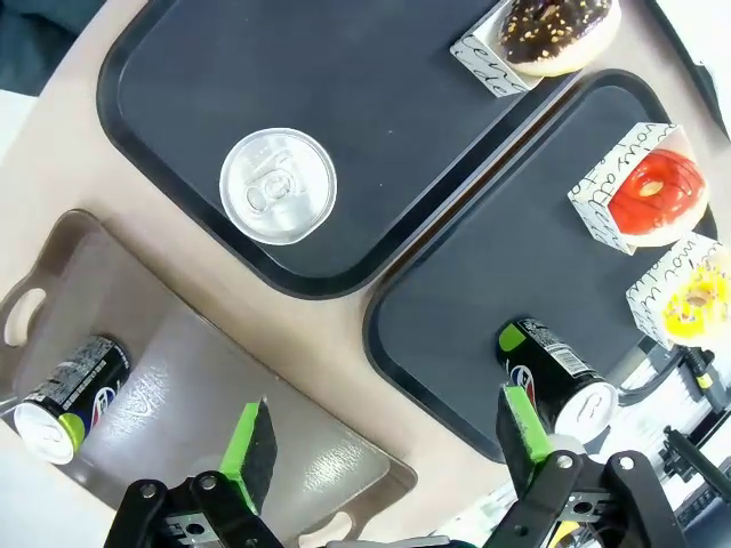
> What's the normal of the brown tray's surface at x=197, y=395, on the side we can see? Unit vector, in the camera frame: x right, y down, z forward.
(0.09, 0.32, -0.94)
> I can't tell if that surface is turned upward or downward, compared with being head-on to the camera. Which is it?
Downward
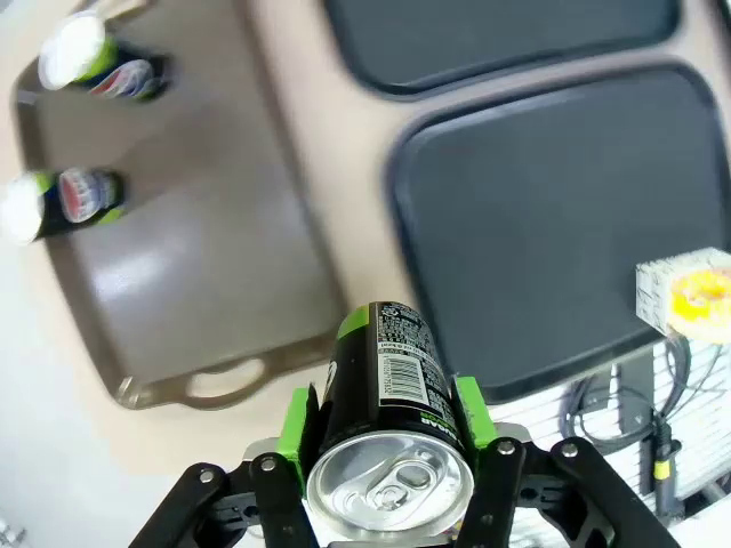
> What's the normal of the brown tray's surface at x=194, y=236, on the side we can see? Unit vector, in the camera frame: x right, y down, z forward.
(-0.07, 0.26, -0.96)
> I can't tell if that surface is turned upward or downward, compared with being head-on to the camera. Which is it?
Downward
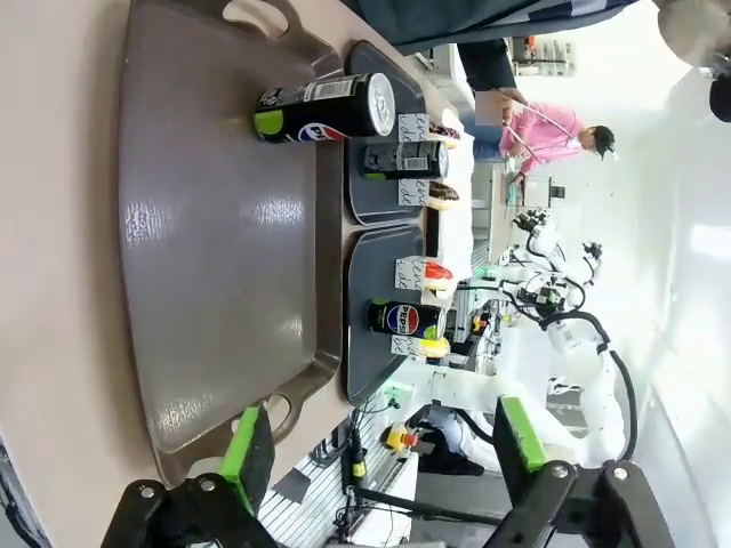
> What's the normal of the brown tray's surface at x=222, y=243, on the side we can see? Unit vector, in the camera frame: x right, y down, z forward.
(0.91, 0.08, -0.41)
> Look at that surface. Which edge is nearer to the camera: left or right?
The left edge
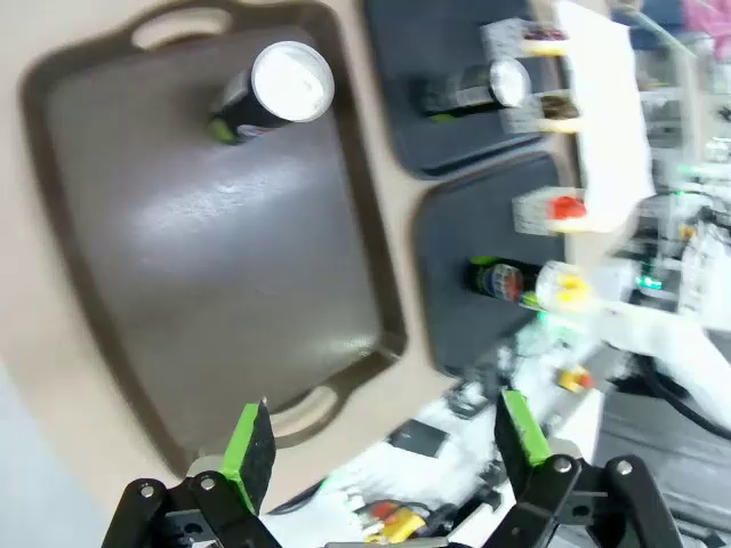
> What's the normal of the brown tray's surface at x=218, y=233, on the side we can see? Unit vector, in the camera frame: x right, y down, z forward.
(0.58, 0.15, -0.80)
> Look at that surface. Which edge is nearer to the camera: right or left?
The left edge
